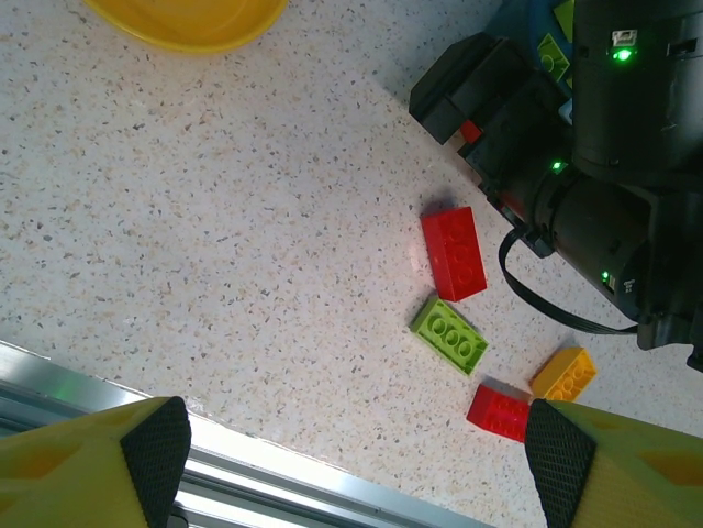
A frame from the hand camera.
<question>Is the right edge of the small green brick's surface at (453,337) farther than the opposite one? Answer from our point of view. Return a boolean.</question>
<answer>True</answer>
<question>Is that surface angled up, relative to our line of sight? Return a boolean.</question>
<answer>False</answer>
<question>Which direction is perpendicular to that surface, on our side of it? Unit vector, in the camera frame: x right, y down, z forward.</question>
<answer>x=0.41, y=0.10, z=-0.91</answer>
